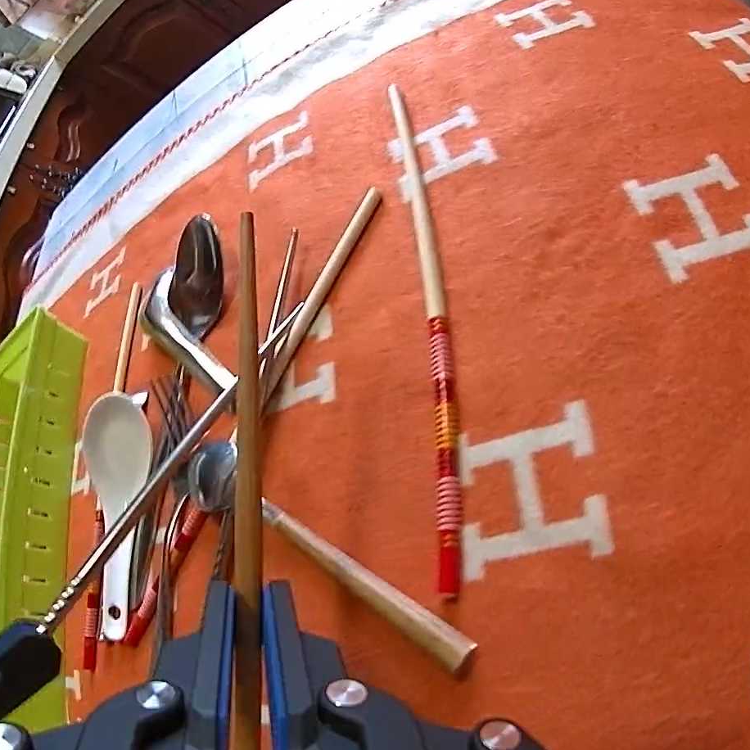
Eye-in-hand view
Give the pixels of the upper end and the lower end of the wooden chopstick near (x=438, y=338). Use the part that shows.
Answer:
(x=392, y=84) and (x=447, y=598)
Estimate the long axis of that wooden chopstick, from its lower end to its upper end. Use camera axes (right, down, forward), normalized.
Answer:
x=-0.01, y=-0.90, z=0.45
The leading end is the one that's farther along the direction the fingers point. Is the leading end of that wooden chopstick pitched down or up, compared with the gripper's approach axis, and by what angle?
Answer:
60° up
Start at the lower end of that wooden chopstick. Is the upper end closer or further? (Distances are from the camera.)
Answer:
further
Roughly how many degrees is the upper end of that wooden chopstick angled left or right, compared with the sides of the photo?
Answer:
6° left
